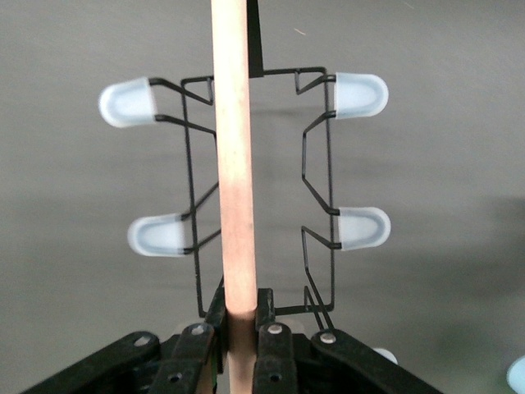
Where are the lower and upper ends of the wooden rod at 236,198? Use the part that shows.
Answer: 242,393 and 229,0
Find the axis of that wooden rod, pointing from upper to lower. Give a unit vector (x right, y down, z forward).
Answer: [0.02, 0.98, 0.18]
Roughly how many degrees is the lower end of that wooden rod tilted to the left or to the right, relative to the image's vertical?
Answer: right by 2 degrees
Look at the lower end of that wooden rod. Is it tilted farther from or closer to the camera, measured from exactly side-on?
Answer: farther
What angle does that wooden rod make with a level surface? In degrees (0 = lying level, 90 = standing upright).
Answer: 2 degrees
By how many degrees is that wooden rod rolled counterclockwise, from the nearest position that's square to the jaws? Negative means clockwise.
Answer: 0
